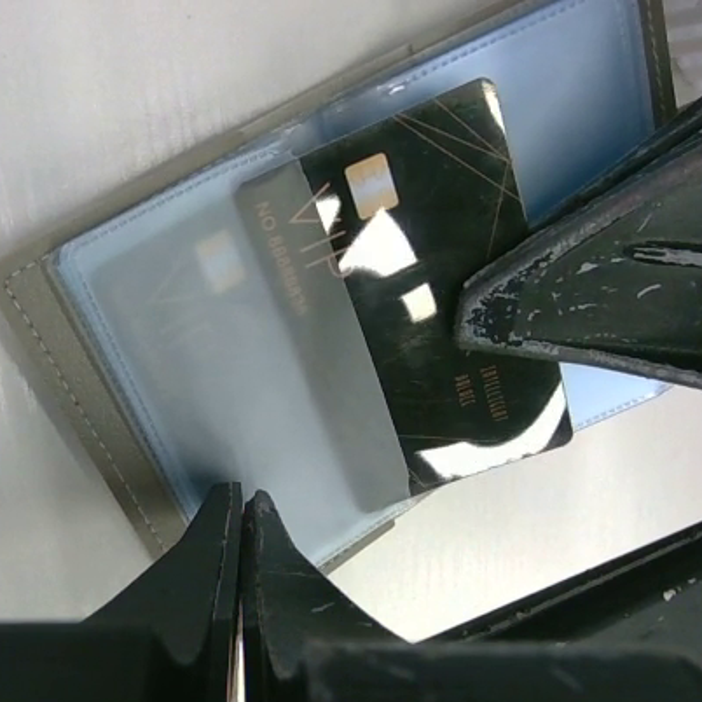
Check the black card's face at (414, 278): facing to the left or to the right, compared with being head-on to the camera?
right

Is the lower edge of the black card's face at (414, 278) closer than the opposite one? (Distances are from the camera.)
no

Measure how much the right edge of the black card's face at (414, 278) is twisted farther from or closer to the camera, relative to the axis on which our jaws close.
farther by 8 deg

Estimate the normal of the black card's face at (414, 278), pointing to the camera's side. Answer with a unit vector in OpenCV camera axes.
(0.29, 0.24, -0.93)

